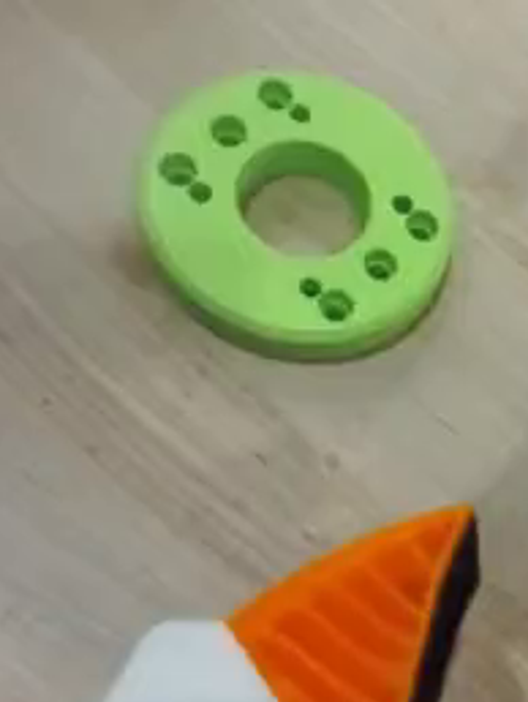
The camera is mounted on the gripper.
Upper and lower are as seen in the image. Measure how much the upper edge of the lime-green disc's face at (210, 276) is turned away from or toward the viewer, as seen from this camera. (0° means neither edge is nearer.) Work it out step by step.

Normal (right, down, forward): (0.01, -0.35, -0.94)
Result: 24° away.

